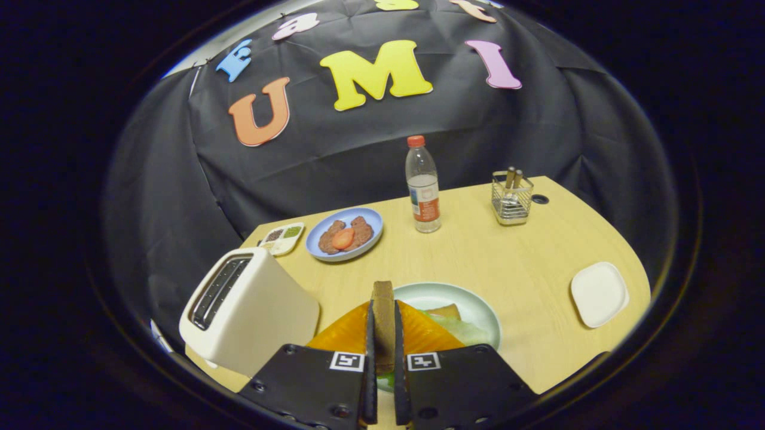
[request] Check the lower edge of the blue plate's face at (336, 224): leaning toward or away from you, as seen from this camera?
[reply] Toward
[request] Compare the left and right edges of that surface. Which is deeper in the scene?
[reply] Left
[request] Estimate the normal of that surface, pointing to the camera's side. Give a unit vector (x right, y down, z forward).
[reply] (-0.26, -0.81, -0.53)
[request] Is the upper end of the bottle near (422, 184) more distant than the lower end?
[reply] Nope
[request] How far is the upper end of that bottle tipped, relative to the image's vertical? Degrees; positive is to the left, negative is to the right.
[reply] 8
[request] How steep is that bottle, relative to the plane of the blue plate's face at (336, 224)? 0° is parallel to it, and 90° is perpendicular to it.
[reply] 80 deg
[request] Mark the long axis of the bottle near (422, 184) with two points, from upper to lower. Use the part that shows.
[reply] (414, 135) and (427, 232)
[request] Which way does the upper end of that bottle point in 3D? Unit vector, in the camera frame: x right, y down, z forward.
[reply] (-0.18, -0.90, -0.41)
